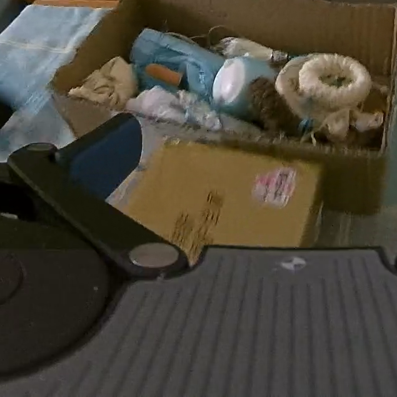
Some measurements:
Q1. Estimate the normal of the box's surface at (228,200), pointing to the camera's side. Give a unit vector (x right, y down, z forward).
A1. x=-0.19, y=-0.56, z=-0.80

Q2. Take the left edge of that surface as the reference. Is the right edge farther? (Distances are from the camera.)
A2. No.

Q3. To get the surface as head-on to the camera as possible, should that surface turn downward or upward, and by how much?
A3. Turn it 34° down.

